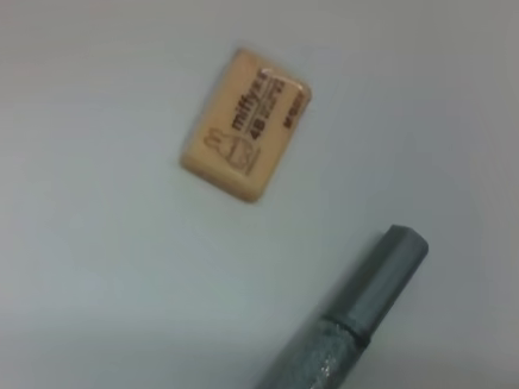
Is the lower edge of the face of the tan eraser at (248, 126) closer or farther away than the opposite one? Closer
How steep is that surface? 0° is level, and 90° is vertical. 1°
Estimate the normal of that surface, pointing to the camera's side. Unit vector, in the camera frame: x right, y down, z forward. x=0.25, y=-0.23, z=-0.94
